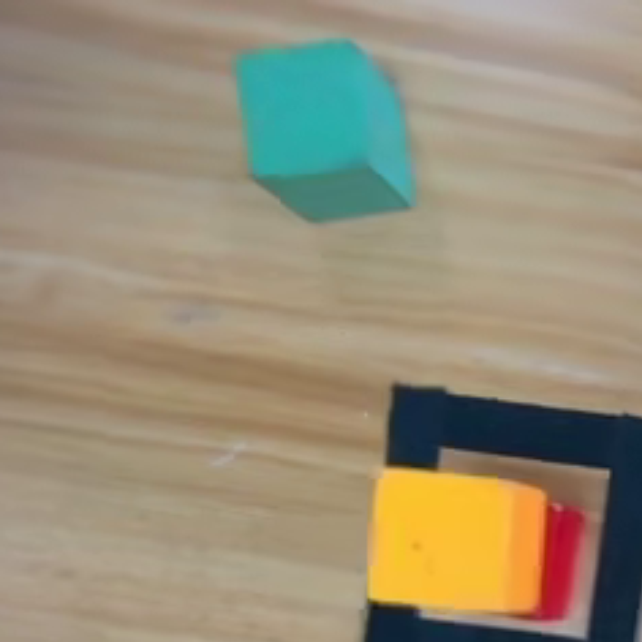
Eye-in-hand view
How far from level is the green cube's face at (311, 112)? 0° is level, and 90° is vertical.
0 degrees
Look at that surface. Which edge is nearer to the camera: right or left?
the right edge
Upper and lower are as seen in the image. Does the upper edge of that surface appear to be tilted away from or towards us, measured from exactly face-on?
away from us
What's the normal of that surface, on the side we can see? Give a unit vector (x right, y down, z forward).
[-0.41, -0.23, -0.88]
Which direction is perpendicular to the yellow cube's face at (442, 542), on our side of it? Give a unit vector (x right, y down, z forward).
[-0.41, -0.26, -0.87]
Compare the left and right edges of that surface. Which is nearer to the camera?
the right edge
